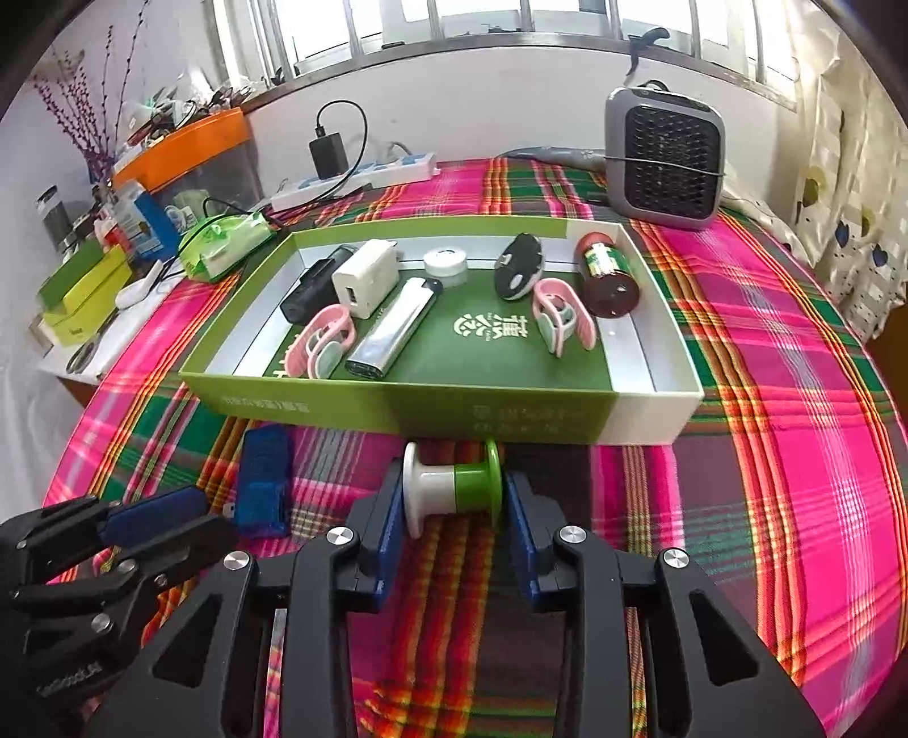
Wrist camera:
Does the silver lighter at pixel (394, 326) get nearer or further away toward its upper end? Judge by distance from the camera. further away
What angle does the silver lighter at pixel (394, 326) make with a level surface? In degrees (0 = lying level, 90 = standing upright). 0°
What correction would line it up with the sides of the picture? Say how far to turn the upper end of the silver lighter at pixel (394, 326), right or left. turn it 36° left
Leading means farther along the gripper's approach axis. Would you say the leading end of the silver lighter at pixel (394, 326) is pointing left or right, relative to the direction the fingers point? right
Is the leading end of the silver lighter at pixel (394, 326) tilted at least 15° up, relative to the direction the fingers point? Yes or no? yes
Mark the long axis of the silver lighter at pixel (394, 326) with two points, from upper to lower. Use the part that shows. (432, 275) and (358, 378)
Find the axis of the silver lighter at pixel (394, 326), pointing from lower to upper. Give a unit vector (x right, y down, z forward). x=0.36, y=-0.71, z=0.61
